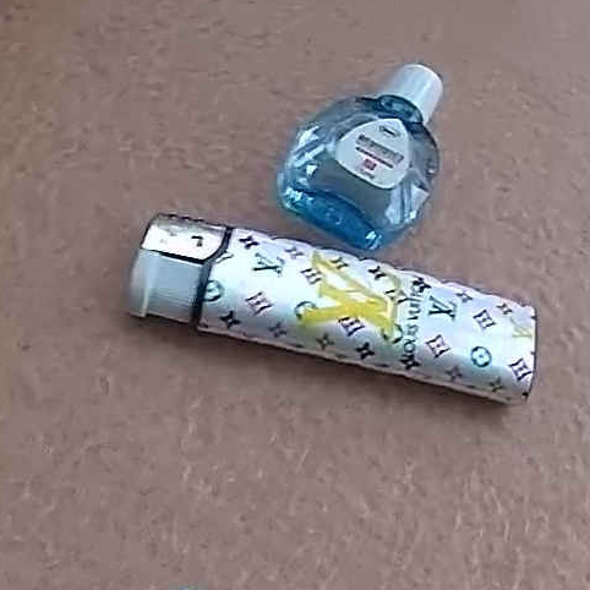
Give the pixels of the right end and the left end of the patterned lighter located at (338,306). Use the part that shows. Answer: (539,362) and (135,261)
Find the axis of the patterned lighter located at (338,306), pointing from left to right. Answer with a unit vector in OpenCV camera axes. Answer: (0.97, 0.23, 0.06)
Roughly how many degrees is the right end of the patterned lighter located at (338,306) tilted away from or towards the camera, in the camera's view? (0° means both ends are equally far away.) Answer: 7 degrees away
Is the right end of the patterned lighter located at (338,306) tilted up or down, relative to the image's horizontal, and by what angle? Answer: 14 degrees down
